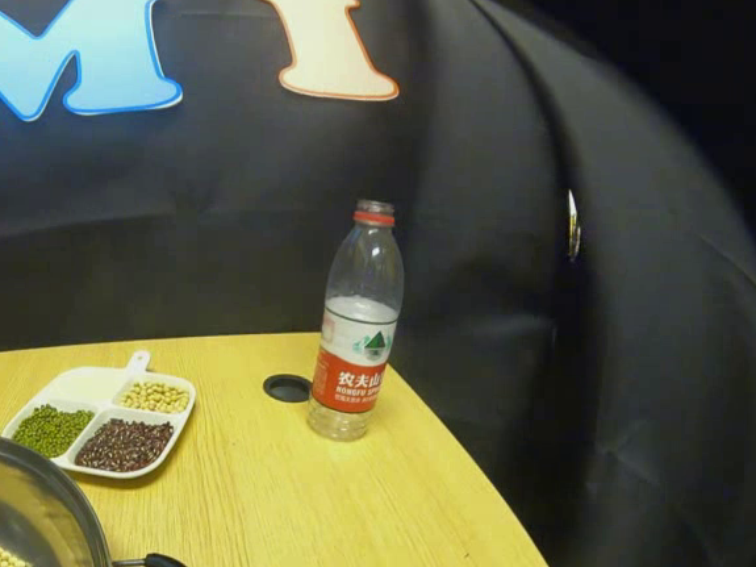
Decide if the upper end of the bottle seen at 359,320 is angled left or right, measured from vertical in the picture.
Right.
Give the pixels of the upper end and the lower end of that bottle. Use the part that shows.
375,201 and 330,438
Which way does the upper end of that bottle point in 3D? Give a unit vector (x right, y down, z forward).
x=0.18, y=-0.98, z=-0.04
